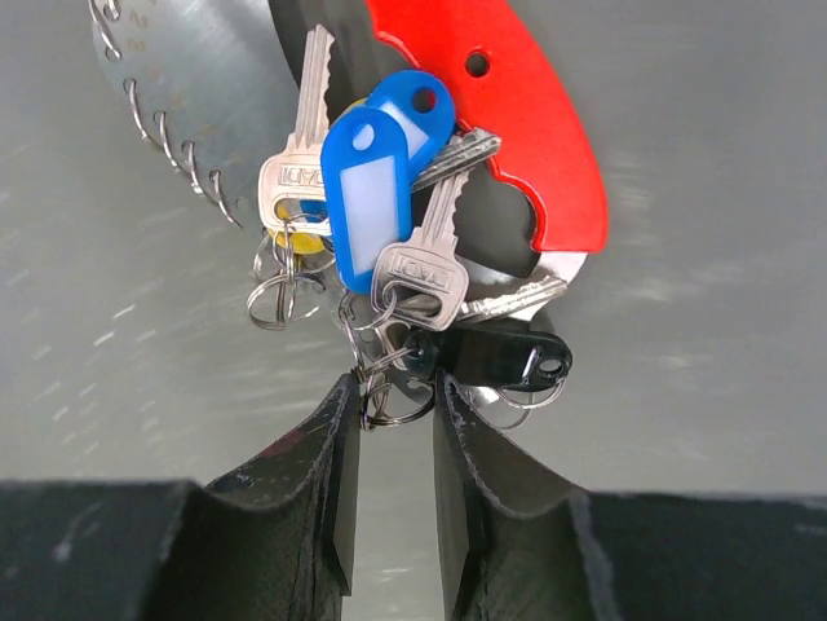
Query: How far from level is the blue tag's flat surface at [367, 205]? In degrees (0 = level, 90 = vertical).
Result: 26 degrees
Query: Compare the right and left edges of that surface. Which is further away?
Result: Right
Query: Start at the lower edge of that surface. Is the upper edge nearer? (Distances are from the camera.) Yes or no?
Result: Yes
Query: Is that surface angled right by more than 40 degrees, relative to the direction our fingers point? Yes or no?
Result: No
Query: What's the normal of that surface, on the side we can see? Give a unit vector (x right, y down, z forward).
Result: x=0.27, y=0.40, z=-0.88
